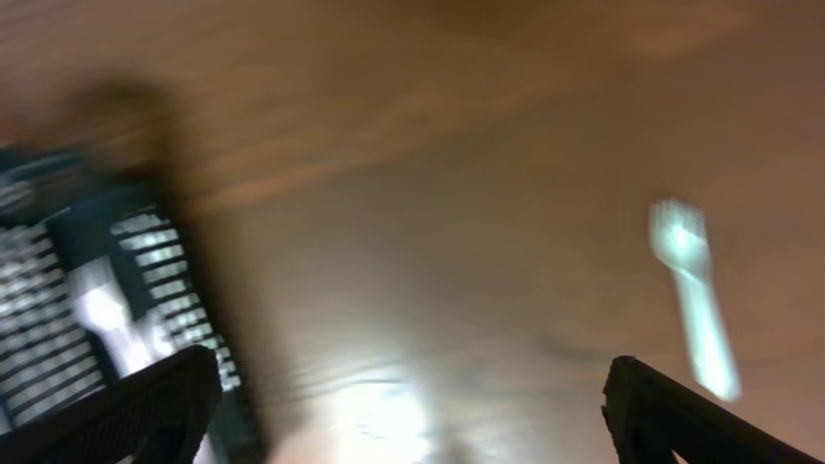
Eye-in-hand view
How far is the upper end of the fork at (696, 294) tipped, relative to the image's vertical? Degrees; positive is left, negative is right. 13
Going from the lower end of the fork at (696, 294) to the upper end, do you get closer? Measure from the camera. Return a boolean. true
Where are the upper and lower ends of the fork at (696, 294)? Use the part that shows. (673, 198) and (720, 401)
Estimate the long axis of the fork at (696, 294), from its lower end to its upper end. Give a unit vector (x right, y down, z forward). (-0.28, -0.96, -0.09)
